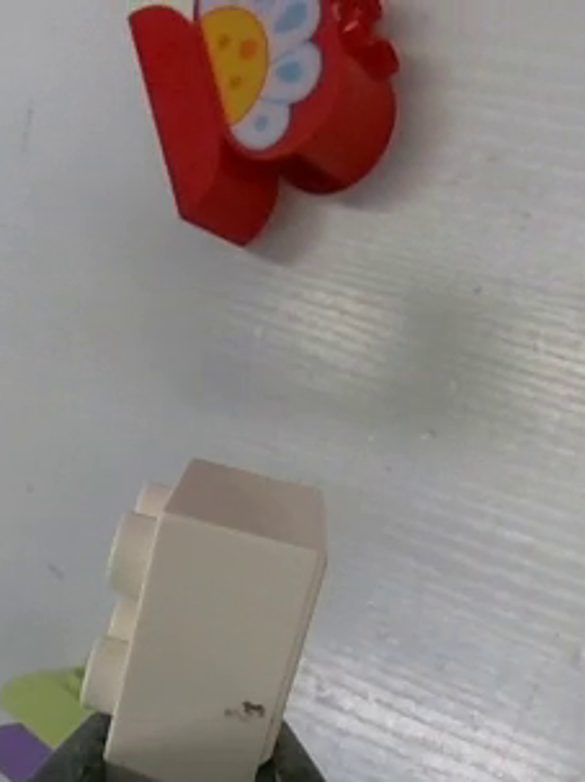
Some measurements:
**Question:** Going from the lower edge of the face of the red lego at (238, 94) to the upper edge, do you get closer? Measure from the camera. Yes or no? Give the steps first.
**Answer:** Normal (right, down, forward): (-0.49, -0.13, -0.86)
Result: No

